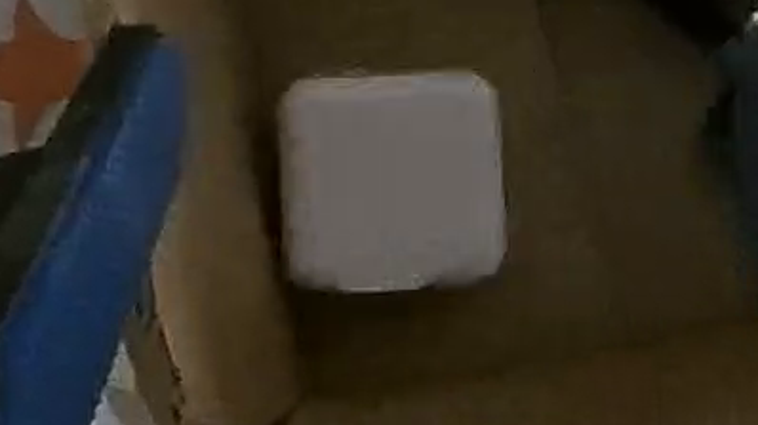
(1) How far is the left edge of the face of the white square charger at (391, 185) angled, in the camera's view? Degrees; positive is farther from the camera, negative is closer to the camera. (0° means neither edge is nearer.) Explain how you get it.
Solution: Normal (right, down, forward): (-0.03, 0.08, -1.00)
Result: 1
